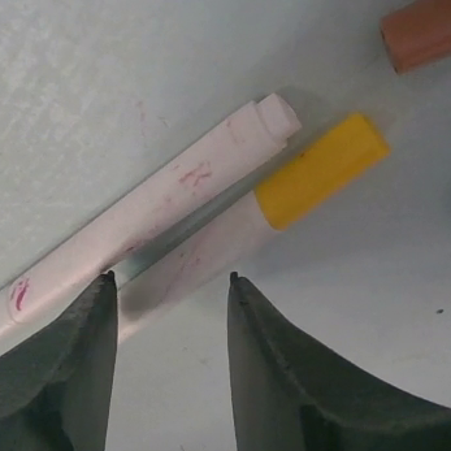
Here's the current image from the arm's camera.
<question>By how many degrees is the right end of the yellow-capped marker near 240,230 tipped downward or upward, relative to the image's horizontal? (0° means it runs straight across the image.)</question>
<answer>36° upward</answer>
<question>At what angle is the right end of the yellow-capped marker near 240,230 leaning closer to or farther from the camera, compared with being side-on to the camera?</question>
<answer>26° closer to the camera</answer>
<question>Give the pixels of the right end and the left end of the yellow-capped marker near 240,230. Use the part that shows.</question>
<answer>377,129 and 109,326</answer>
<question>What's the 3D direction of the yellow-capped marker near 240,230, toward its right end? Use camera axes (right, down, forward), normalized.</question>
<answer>(0.73, -0.55, -0.42)</answer>
